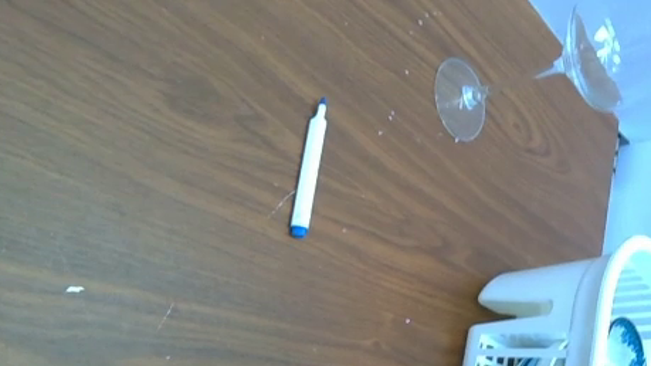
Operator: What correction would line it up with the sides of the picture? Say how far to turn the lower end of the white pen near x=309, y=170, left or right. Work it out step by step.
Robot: Ends: lower x=296, y=238; upper x=323, y=98
Result: turn it right by 11°
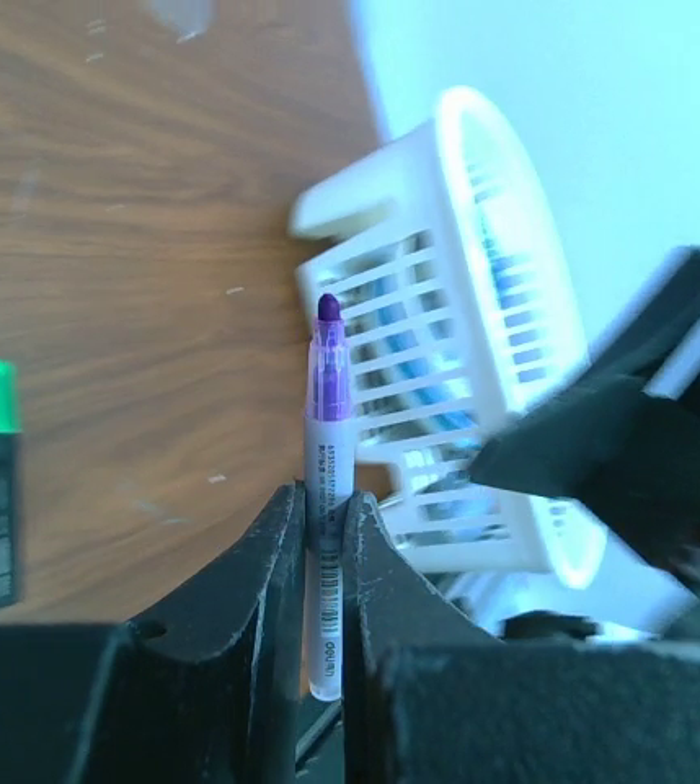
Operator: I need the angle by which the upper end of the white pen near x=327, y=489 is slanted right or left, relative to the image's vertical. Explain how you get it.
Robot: Ends: upper x=334, y=294; lower x=320, y=699
Result: right by 2°
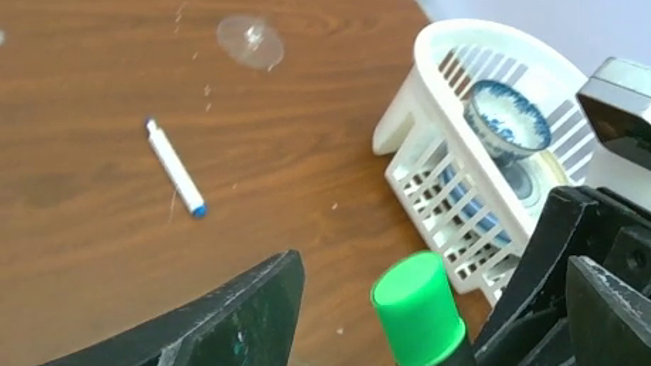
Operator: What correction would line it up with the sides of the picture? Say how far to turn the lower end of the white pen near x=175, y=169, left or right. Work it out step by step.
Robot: Ends: lower x=202, y=216; upper x=146, y=119
Result: turn it left by 30°
